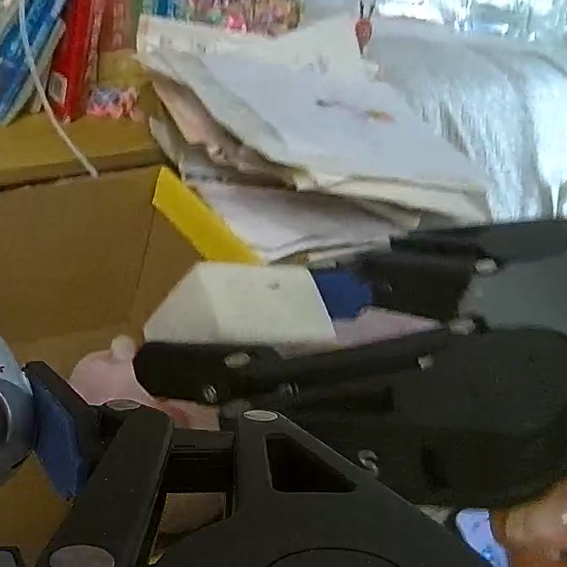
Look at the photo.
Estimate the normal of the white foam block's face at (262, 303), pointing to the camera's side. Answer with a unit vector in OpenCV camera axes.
x=0.53, y=-0.56, z=-0.64
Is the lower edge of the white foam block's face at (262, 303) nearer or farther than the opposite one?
nearer
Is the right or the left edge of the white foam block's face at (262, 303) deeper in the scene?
the right edge
